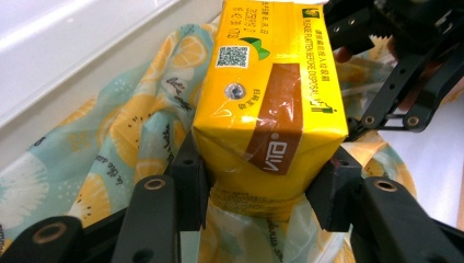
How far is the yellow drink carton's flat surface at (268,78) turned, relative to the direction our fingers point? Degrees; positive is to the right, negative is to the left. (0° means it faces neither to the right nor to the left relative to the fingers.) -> -2
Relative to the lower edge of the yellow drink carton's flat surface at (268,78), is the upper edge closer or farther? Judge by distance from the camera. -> Farther.
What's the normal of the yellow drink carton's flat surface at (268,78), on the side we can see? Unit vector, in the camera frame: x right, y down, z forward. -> [-0.03, -0.46, -0.89]
